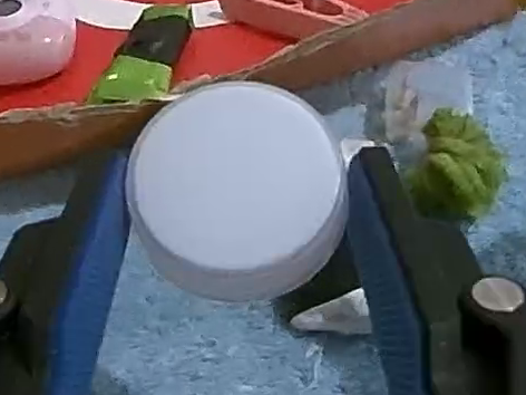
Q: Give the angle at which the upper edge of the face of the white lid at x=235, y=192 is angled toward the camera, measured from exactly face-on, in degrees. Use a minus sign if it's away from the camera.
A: -23
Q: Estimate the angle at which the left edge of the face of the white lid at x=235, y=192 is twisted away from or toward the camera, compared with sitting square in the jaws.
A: 1 degree away.
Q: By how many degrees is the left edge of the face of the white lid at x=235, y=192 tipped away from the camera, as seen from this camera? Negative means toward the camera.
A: 0
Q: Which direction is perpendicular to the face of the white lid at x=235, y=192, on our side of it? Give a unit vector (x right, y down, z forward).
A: (0.03, -0.38, -0.92)
